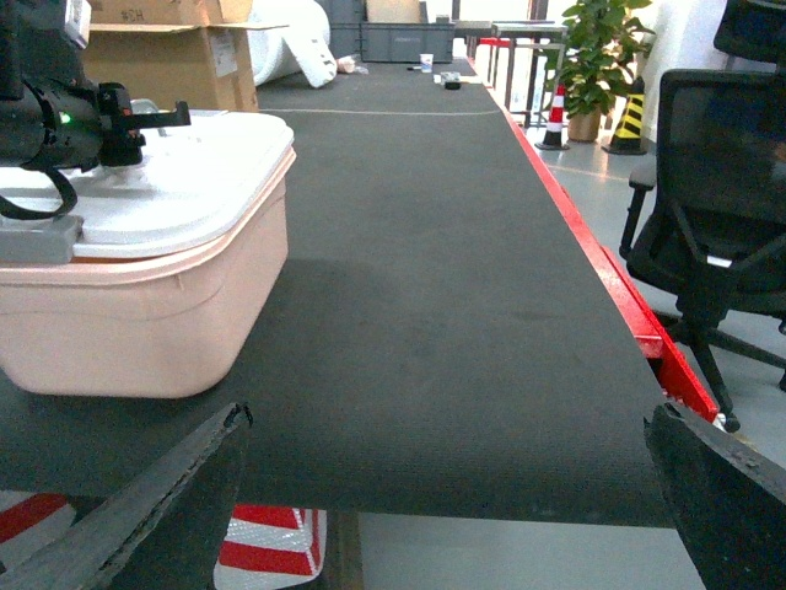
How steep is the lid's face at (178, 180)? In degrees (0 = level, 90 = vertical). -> 2 degrees
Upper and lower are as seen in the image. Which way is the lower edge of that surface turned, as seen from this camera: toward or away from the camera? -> toward
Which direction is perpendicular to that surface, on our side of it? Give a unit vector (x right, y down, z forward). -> x=0.02, y=-0.85, z=-0.52
